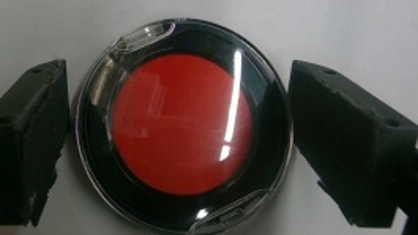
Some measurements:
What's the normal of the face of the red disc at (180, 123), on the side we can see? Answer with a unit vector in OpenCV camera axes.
x=0.18, y=-0.08, z=-0.98
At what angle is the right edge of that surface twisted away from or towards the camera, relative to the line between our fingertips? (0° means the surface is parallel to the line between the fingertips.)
0°
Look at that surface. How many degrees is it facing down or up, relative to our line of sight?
4° up
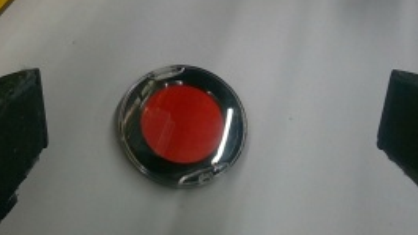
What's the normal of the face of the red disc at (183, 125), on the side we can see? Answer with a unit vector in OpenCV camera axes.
x=0.18, y=-0.39, z=-0.90
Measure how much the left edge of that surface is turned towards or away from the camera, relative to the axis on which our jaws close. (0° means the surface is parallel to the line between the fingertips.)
7° towards the camera
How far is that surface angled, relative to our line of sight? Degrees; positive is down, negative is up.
-22
